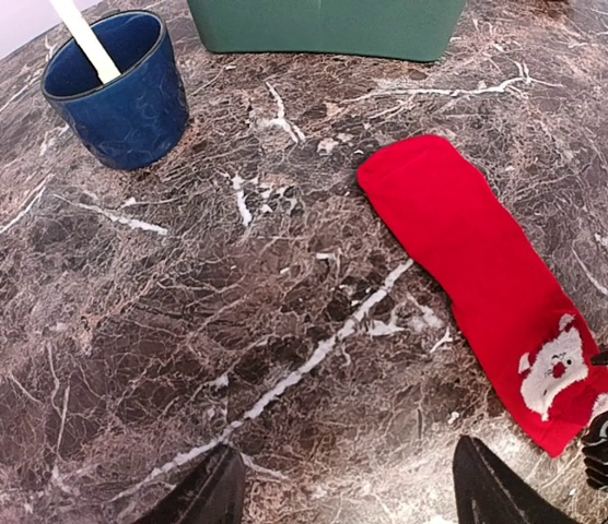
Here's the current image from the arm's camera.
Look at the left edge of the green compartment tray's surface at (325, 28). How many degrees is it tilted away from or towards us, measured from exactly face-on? away by 5 degrees
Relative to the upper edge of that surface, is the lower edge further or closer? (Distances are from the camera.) further
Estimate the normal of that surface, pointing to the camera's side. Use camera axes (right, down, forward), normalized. x=-0.07, y=0.97, z=-0.24
